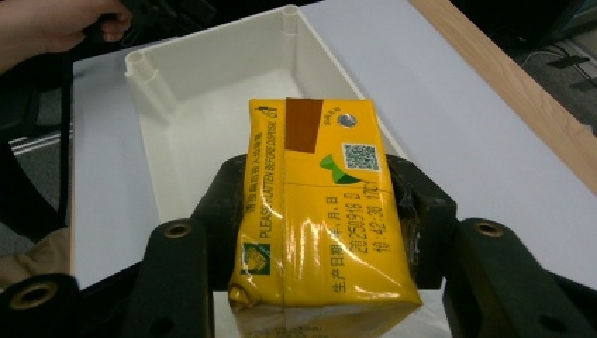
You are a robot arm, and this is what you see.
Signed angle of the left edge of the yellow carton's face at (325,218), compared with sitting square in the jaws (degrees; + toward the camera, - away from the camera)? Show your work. Normal (right, down, forward): [0.03, -0.52, -0.85]
Line between the fingertips: [1.00, 0.01, 0.01]
Result: 1
